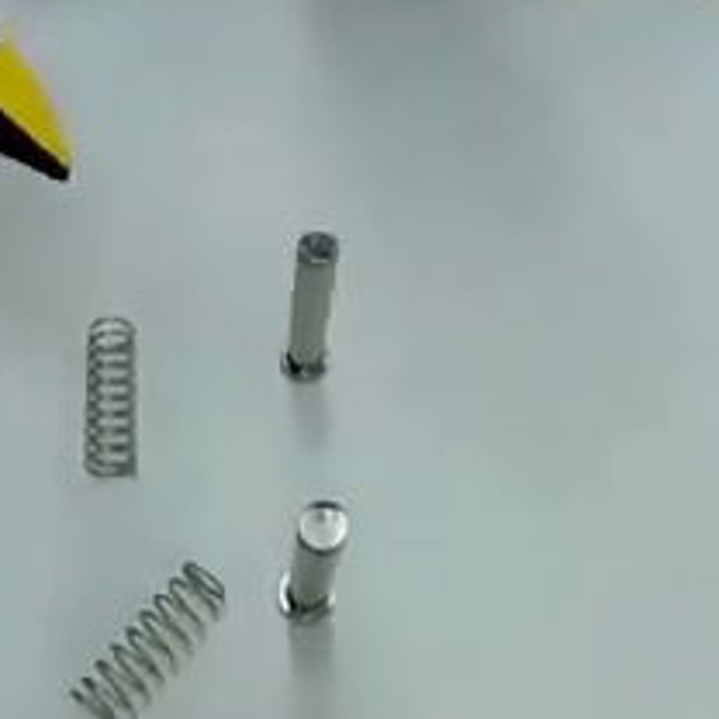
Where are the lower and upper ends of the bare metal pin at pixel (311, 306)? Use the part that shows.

(302, 379) and (321, 233)

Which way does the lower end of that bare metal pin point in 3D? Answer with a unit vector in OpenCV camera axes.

x=-0.13, y=0.55, z=0.82

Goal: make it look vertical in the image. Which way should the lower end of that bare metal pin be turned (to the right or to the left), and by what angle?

Turn it to the right by 7 degrees.

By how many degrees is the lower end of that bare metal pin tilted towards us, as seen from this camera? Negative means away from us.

-53

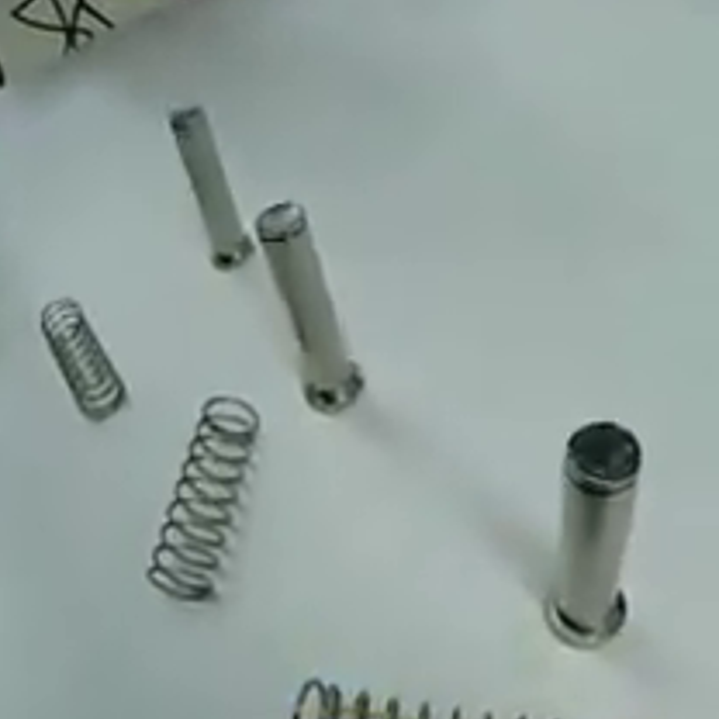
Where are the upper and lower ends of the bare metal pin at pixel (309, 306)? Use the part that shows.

(276, 204) and (343, 408)

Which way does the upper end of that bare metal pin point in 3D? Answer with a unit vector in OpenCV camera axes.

x=-0.20, y=-0.67, z=-0.72

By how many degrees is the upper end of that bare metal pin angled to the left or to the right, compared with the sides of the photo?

To the left by 18 degrees.

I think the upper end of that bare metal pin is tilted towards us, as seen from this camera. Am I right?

Yes.

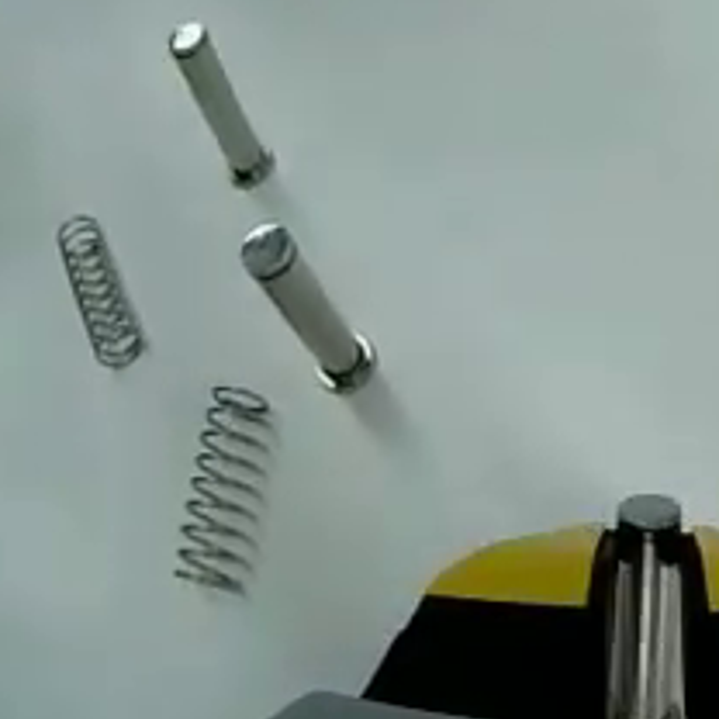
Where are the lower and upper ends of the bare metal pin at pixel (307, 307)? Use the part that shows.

(364, 382) and (252, 230)

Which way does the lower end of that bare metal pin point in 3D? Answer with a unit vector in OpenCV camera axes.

x=0.29, y=0.38, z=0.88

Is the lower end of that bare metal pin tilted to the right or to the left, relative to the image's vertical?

To the right.

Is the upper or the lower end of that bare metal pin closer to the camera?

The upper end.

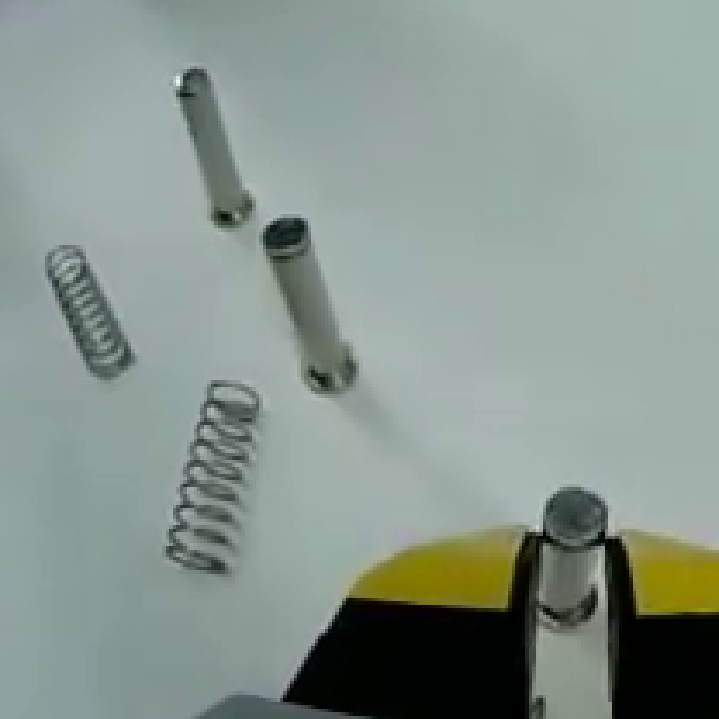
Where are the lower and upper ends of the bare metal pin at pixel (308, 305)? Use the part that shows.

(338, 391) and (280, 218)

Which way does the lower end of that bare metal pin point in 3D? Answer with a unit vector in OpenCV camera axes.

x=0.16, y=0.55, z=0.82

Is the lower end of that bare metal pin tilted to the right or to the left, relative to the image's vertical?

To the right.

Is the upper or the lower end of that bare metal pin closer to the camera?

The upper end.

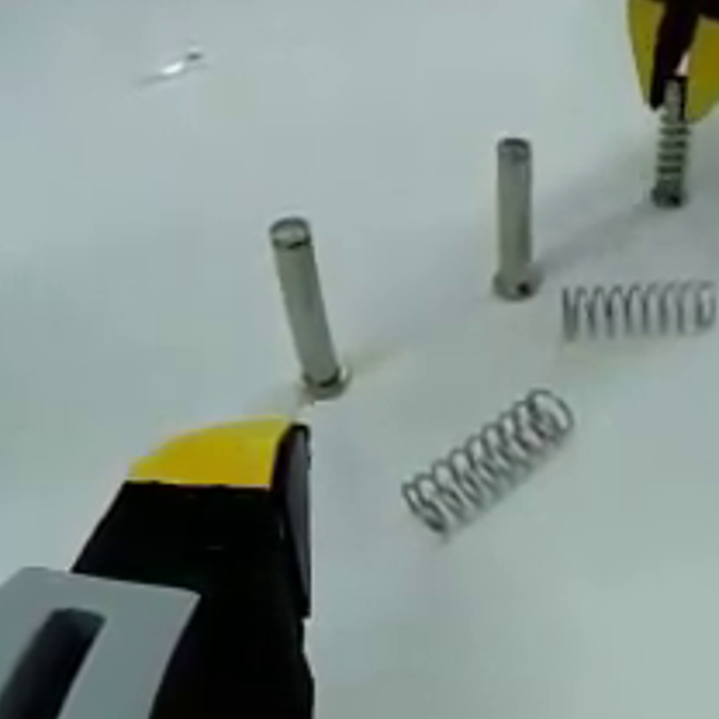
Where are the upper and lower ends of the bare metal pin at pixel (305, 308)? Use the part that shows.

(287, 218) and (327, 397)

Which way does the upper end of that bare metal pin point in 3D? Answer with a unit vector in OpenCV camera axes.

x=-0.13, y=-0.73, z=-0.67

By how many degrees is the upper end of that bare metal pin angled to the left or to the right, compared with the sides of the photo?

To the left by 13 degrees.

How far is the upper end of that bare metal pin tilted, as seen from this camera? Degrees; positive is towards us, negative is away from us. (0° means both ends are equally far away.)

38

